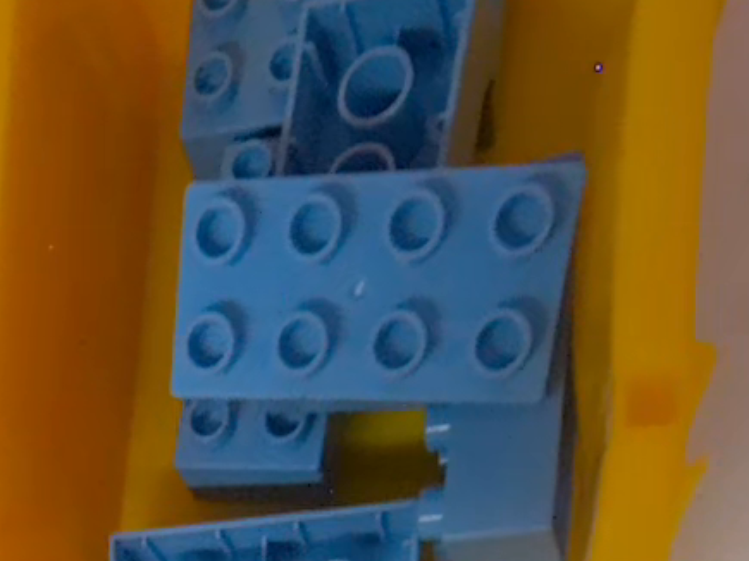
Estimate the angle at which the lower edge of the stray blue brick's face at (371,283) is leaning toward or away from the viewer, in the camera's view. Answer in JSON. {"direction": "toward", "degrees": 7}
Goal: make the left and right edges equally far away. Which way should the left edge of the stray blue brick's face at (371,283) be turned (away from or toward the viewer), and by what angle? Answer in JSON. {"turn": "toward", "degrees": 7}
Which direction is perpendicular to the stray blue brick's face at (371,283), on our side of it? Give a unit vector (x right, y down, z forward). x=-0.13, y=-0.12, z=-0.98
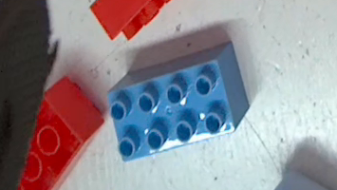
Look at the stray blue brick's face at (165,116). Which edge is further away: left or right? the left edge
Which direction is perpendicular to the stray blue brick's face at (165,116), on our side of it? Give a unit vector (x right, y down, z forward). x=-0.43, y=0.38, z=-0.82
